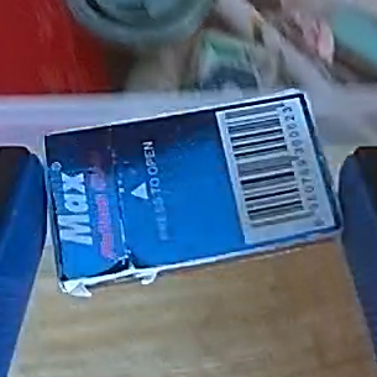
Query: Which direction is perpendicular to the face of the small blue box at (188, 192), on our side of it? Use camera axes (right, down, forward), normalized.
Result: x=0.02, y=-0.39, z=-0.92
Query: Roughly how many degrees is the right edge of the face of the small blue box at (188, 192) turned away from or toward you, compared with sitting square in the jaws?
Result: away by 1°
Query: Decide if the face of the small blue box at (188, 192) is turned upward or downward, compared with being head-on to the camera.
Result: up
